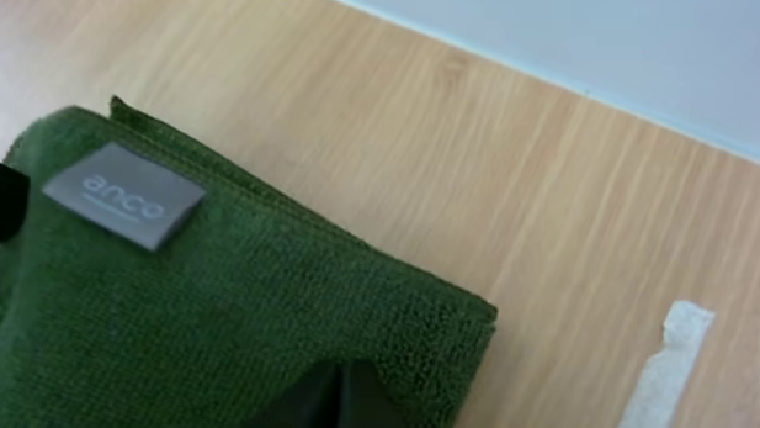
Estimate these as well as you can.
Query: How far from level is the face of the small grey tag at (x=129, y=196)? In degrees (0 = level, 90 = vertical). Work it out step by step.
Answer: Normal (right, down, forward): (-0.07, -0.47, -0.88)
Up: (-0.15, -0.40, -0.91)
Result: 6 deg
